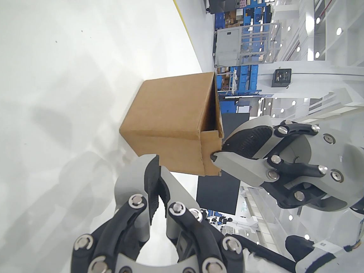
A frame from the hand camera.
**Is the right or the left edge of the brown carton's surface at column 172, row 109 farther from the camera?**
The left edge.

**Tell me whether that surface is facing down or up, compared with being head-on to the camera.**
Up.

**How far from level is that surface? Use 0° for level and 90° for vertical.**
84°.

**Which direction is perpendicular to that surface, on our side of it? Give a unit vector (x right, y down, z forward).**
(-0.09, -0.62, -0.78)

